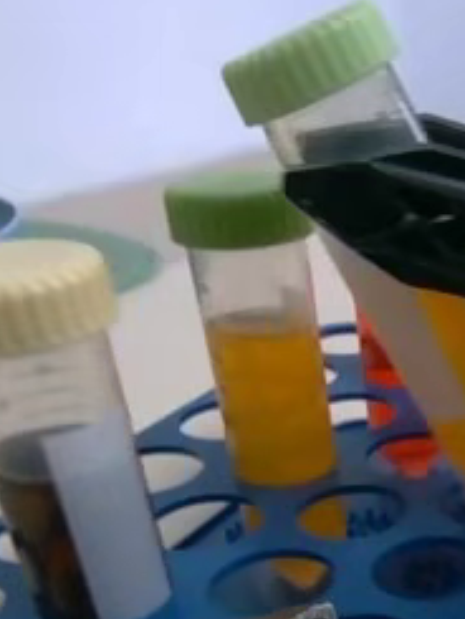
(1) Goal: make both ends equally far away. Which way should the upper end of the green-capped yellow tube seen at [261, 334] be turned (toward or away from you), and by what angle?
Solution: turn it 25° away from me
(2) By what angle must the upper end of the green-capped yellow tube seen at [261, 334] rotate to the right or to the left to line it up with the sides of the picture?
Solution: turn it 10° right
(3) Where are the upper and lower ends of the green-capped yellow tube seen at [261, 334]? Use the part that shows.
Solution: [231, 170] and [289, 486]
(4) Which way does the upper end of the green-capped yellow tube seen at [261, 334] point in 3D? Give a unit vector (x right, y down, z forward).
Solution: (-0.15, -0.91, -0.38)
